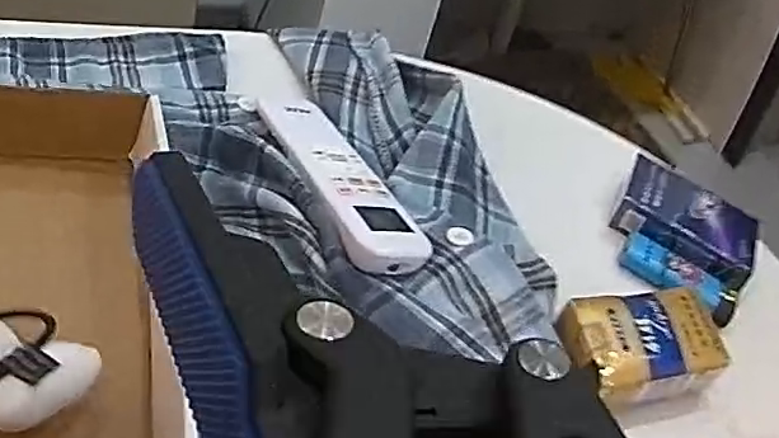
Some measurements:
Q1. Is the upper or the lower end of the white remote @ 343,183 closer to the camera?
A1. The lower end

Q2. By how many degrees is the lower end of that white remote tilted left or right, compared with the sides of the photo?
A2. Right by 33°

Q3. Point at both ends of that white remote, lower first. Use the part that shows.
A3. 403,278 and 279,89

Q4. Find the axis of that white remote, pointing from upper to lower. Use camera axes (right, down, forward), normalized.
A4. (0.43, 0.58, -0.69)

